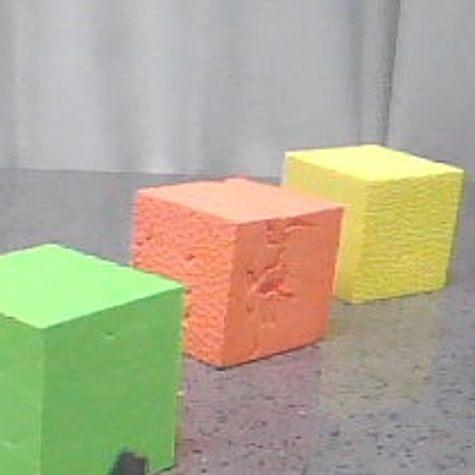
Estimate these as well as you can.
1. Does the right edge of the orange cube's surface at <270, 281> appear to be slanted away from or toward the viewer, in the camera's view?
Away
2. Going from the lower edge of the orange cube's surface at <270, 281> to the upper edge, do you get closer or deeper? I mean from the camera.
Closer
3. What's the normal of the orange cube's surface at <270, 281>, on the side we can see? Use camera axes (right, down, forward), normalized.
x=0.68, y=0.25, z=-0.69
